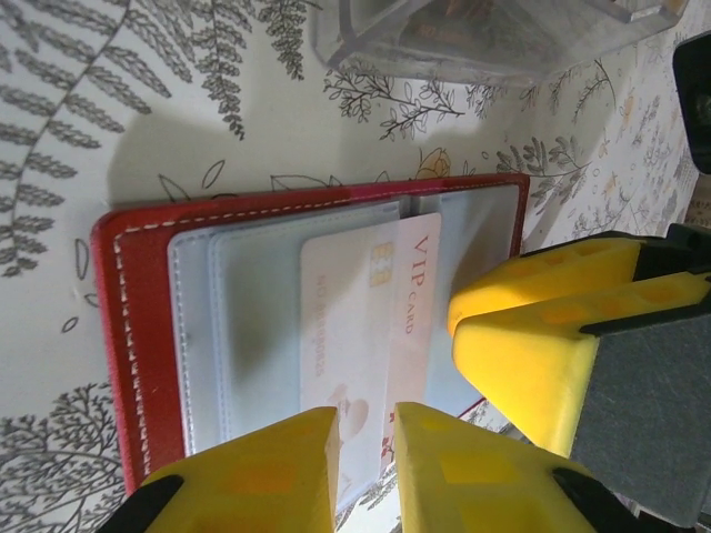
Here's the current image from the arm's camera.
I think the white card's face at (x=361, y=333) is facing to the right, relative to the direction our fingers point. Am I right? Yes
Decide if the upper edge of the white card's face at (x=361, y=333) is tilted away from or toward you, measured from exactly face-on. Toward
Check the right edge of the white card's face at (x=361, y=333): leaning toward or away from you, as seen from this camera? Away
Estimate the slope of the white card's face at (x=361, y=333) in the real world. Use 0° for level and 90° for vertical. 0 degrees
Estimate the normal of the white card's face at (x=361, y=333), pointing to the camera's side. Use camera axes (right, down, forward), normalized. [0.70, 0.26, -0.66]
